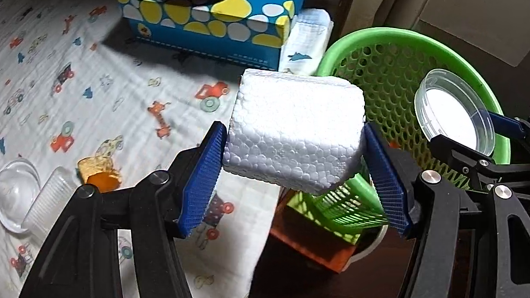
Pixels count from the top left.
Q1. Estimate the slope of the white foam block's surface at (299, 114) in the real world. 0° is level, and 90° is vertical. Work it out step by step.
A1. Normal (right, down, forward): x=-0.01, y=-0.33, z=-0.94
Up: x=0.02, y=-0.38, z=-0.93
Result: 3°

